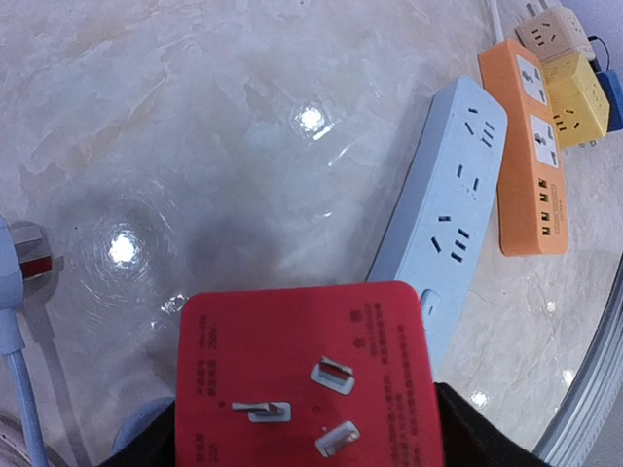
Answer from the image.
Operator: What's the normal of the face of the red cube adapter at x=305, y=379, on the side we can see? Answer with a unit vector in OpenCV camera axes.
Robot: x=-0.01, y=-0.53, z=-0.85
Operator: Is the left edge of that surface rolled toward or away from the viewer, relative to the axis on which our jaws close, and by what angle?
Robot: 0°
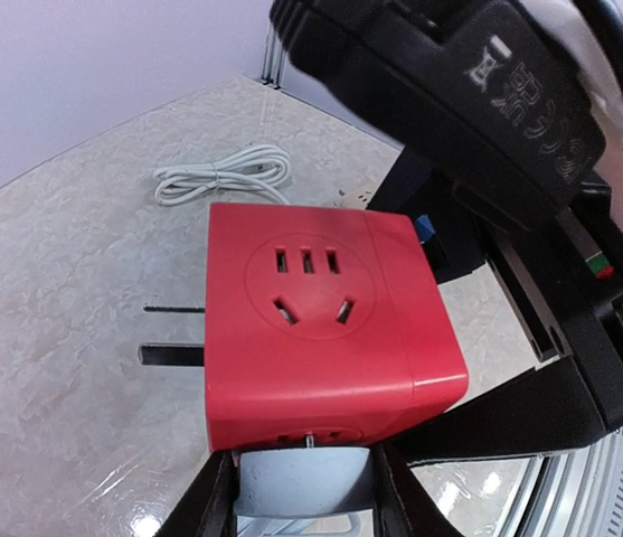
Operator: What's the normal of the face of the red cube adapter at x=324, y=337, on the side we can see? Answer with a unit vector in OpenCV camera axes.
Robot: x=0.15, y=-0.63, z=-0.77
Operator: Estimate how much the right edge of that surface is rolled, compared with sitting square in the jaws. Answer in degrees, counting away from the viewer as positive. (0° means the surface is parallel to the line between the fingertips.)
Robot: 8
